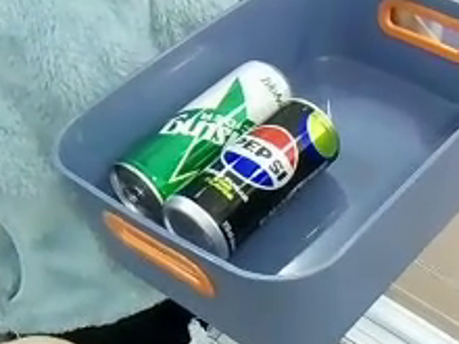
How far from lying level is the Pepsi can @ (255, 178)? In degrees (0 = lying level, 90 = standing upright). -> 1 degree
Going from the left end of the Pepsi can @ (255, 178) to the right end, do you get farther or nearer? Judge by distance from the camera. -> farther
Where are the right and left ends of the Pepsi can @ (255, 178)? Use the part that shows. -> (327, 114) and (184, 244)
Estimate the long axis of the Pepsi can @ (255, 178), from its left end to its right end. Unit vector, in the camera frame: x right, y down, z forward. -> (0.65, -0.59, 0.48)
